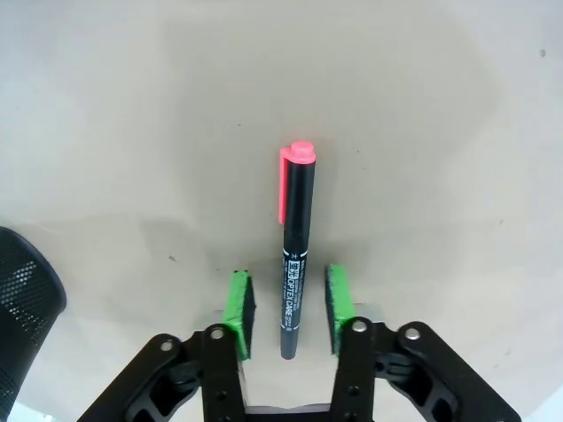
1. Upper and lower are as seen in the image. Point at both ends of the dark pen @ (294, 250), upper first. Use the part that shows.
(298, 141) and (289, 359)
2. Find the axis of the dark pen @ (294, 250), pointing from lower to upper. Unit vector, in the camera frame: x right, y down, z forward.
x=0.01, y=-0.86, z=-0.52
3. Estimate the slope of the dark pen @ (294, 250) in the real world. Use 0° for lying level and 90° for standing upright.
1 degree.
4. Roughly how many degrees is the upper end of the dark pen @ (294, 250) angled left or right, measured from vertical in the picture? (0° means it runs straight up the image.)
Right by 3 degrees.
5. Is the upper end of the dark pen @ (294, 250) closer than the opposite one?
Yes.
